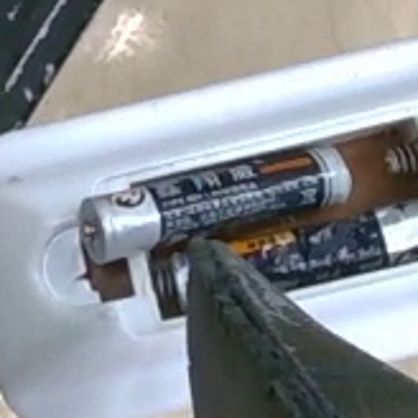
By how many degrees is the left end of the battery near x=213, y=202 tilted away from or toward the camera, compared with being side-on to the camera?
11 deg toward
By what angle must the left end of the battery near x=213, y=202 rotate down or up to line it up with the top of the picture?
turn it 13 deg up
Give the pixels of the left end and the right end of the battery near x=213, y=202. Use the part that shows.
x=79, y=234 and x=349, y=169
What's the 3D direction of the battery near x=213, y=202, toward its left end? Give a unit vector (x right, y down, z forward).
[-0.95, 0.24, -0.19]
